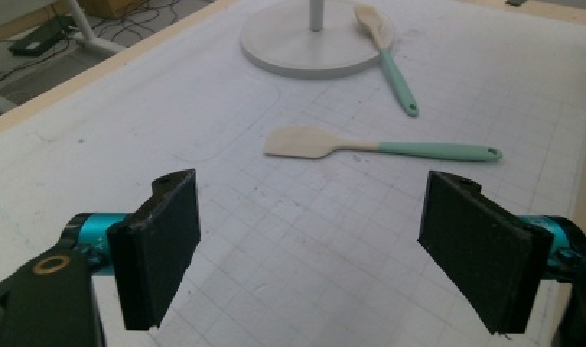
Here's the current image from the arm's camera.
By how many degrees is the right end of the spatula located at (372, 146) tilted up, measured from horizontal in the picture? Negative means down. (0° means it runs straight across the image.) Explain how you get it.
Ends: right (501, 155); left (265, 139)
Result: -4

